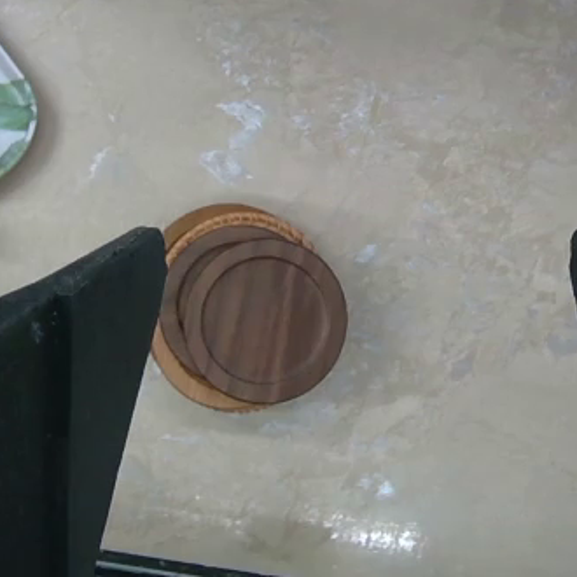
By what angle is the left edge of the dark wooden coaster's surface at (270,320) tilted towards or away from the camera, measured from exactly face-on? 2 deg away from the camera
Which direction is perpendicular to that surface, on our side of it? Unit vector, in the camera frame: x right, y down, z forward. [-0.01, -0.03, -1.00]
